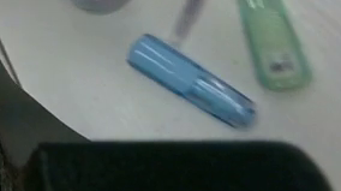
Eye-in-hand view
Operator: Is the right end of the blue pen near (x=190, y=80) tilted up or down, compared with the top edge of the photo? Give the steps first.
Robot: Ends: right (x=252, y=122); left (x=134, y=42)
Result: Down
